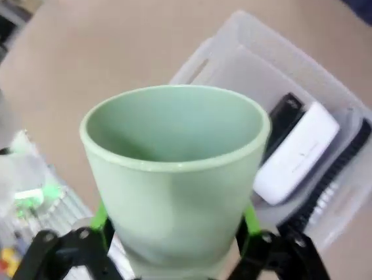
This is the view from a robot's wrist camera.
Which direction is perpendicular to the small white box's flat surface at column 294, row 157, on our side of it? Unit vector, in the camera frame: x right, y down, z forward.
x=-0.18, y=-0.08, z=-0.98

